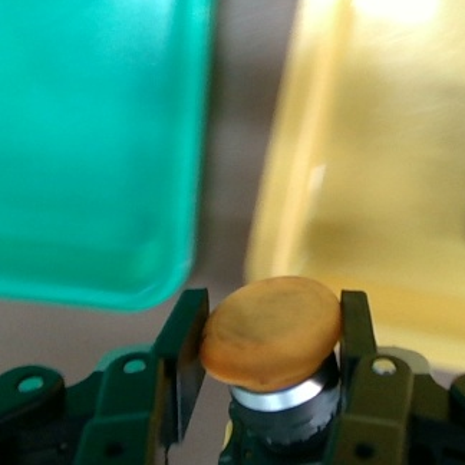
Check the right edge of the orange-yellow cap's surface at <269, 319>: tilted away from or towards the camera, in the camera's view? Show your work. Normal (right, down, forward): (-0.18, -0.85, -0.49)
Result: Towards.
